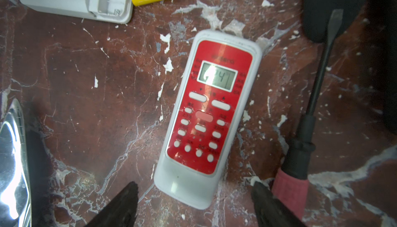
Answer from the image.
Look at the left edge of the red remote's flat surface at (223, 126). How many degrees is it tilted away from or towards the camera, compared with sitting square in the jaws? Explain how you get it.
Normal (right, down, forward): [-0.16, 0.08, -0.98]
Line between the fingertips: [1.00, 0.00, 0.05]
Result: Away by 12 degrees
